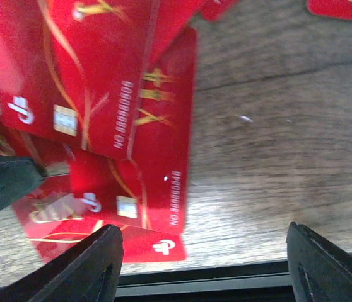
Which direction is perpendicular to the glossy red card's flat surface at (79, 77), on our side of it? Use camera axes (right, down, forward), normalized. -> x=-0.24, y=0.39, z=-0.89
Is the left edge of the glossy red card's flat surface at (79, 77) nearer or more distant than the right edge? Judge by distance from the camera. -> more distant
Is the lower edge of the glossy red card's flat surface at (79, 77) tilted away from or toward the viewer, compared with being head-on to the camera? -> away from the viewer
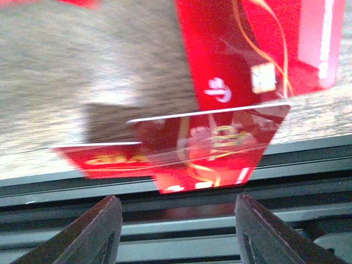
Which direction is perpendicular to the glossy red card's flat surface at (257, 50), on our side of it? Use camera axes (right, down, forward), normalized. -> x=-0.02, y=0.50, z=-0.86
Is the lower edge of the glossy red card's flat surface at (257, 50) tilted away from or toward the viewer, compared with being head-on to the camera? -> away from the viewer
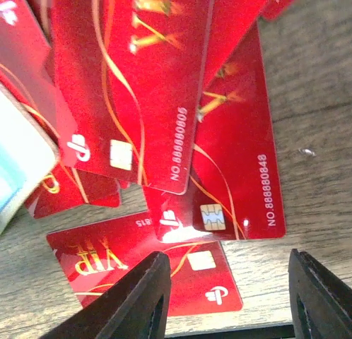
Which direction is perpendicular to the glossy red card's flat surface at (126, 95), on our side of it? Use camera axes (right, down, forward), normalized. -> x=-0.37, y=0.31, z=-0.87
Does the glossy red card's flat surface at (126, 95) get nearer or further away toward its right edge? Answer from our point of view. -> nearer
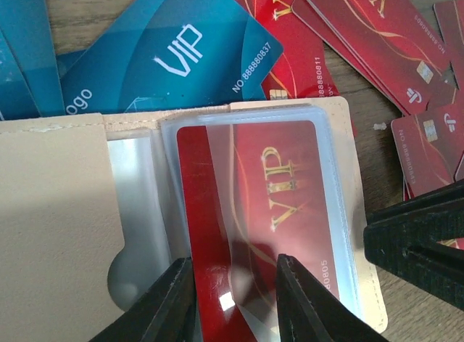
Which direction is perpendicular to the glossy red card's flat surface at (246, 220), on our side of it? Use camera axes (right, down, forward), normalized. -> x=0.36, y=-0.10, z=-0.93
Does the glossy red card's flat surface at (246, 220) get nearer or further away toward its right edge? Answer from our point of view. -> further away
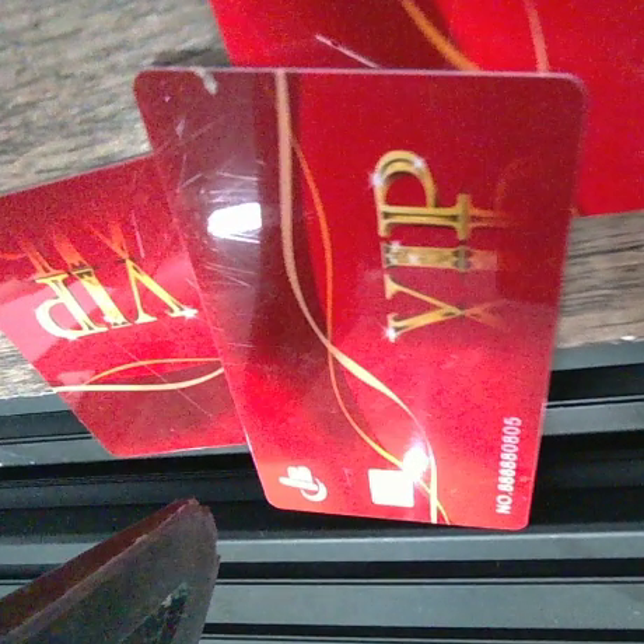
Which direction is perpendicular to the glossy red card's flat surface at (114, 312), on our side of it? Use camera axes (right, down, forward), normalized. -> x=-0.29, y=0.57, z=-0.77
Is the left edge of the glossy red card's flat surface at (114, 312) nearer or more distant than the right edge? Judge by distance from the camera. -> more distant
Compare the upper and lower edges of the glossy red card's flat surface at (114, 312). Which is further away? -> the lower edge
